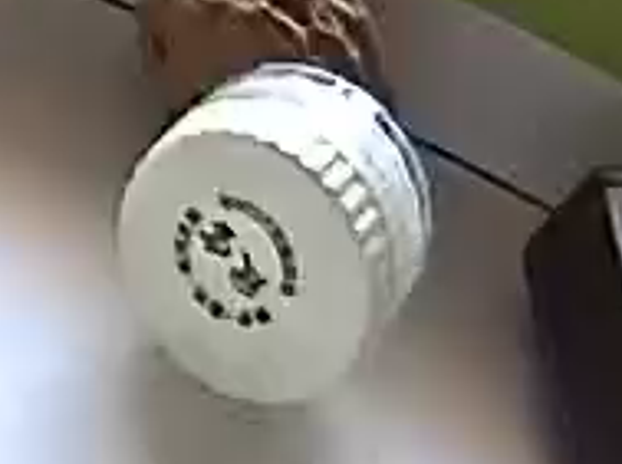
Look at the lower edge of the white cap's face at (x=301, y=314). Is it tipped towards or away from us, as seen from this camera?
away
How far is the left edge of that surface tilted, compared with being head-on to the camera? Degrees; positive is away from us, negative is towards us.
22
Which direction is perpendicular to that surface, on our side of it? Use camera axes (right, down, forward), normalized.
x=-0.34, y=0.34, z=-0.88
